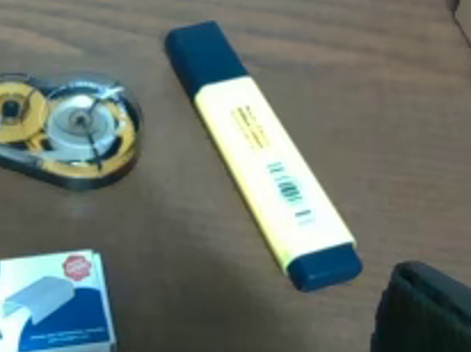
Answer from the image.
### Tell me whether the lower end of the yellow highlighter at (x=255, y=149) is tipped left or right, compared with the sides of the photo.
right

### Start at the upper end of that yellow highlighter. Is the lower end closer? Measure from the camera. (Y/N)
Y

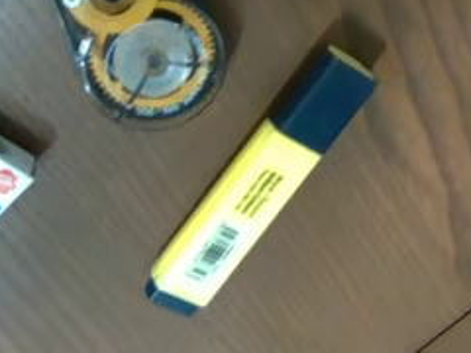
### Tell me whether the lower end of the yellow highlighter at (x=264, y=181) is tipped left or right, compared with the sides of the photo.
left

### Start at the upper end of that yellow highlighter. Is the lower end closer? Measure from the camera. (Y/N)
N

